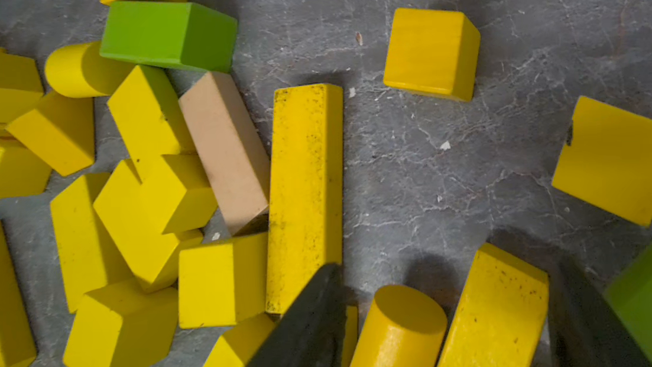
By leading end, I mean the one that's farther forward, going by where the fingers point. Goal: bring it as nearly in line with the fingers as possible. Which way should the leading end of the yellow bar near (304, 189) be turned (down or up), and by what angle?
turn it 53 degrees down

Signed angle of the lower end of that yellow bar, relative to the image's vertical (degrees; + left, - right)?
4

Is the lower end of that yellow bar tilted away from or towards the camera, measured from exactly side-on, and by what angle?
5 degrees away

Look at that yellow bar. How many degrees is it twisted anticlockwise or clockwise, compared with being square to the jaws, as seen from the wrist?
0 degrees

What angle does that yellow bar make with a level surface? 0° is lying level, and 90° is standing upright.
0 degrees

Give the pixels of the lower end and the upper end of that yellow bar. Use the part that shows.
(296, 312) and (311, 83)

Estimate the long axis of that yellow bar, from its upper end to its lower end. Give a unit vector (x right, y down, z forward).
x=-0.02, y=1.00, z=0.07

